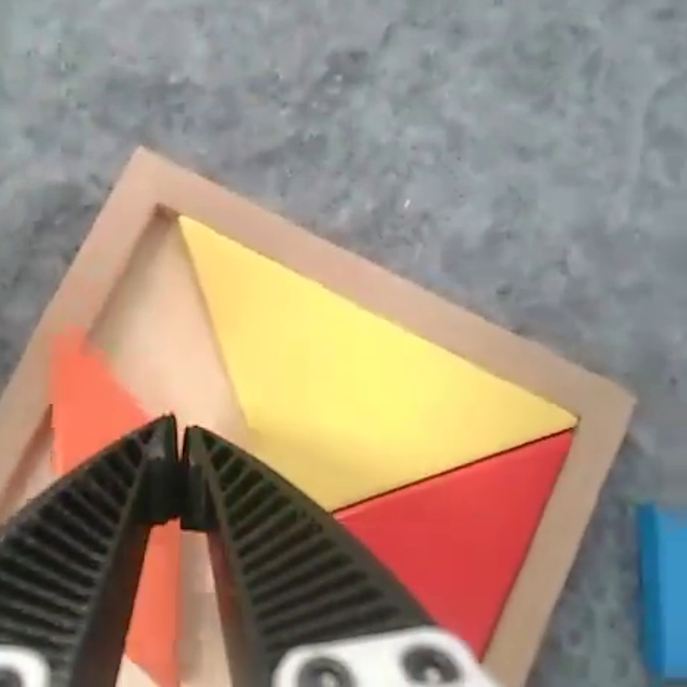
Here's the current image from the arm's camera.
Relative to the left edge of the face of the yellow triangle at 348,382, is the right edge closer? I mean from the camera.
No
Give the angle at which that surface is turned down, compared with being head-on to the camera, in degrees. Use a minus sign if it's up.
-7
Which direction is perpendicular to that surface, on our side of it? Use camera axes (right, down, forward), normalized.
x=0.21, y=-0.17, z=-0.96
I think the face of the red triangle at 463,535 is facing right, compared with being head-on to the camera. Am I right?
Yes
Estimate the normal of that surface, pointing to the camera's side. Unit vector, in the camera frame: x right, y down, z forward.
x=0.26, y=-0.09, z=-0.96
